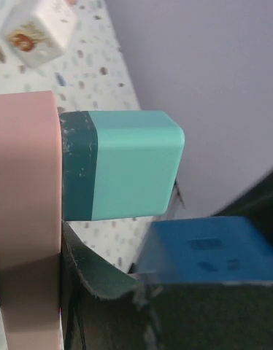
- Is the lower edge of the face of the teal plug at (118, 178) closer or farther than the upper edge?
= Farther
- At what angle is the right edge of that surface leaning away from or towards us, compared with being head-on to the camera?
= Away from us by 16°
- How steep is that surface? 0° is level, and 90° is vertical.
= 56°
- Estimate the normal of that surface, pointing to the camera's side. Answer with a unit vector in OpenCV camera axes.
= x=0.29, y=0.53, z=-0.80
